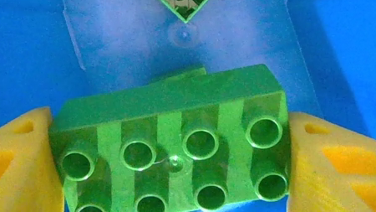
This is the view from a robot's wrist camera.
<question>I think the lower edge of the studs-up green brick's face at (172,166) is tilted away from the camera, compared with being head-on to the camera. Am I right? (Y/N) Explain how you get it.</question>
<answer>Normal (right, down, forward): x=0.10, y=0.48, z=-0.87
Result: Y</answer>
